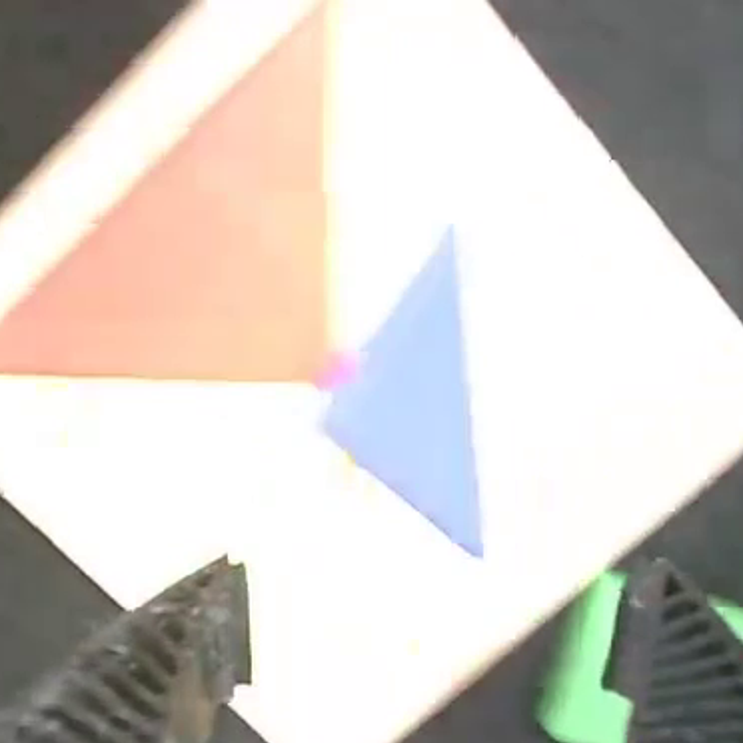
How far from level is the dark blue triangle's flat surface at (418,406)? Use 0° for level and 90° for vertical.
1°.
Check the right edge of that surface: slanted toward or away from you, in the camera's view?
Away from me.
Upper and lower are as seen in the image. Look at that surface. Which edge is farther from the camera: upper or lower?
The lower edge.
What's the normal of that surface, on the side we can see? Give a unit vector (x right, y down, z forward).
x=0.15, y=0.12, z=-0.98
